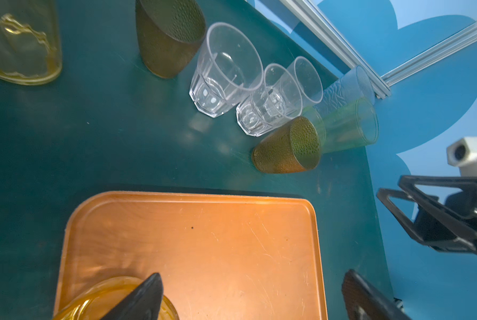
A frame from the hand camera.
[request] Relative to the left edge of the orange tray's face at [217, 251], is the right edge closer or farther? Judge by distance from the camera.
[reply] Farther.
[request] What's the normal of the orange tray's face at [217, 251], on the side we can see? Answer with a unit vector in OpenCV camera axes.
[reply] [0.54, -0.27, -0.80]
